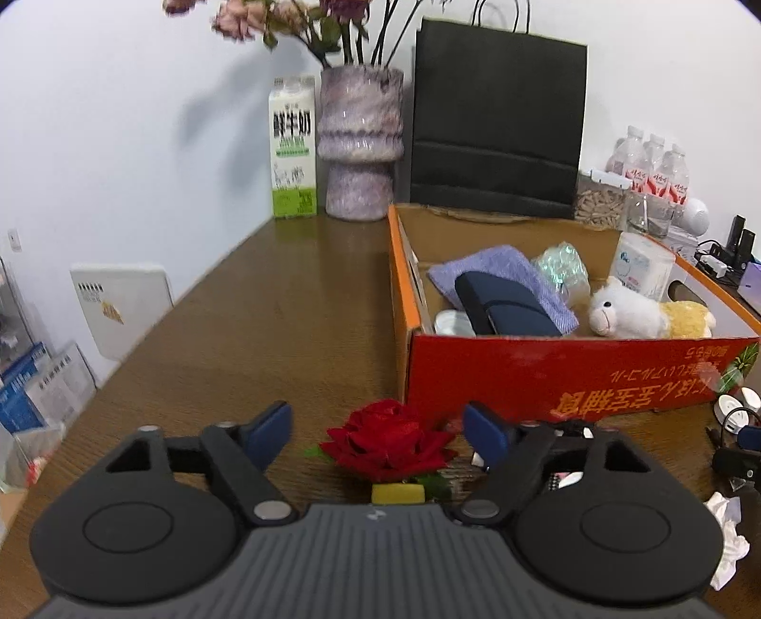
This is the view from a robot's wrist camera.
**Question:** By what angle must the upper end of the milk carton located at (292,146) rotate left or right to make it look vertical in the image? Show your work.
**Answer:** Ends: upper (289,77); lower (297,216)
Result: turn it 3 degrees right

